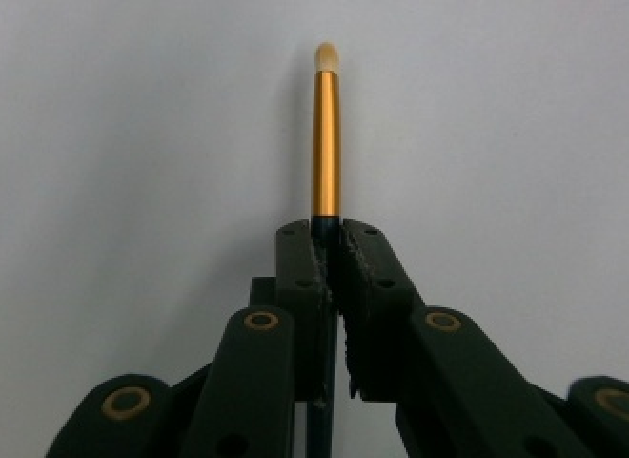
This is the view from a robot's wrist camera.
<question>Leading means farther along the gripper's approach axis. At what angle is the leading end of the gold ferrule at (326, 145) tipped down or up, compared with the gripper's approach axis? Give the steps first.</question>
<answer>Ends: upper (327, 71); lower (325, 214)
Axis, lower to upper (right, down, forward): x=0.02, y=-1.00, z=0.07
Fingers: x=-0.06, y=-0.30, z=0.95
Result: 69 degrees up</answer>
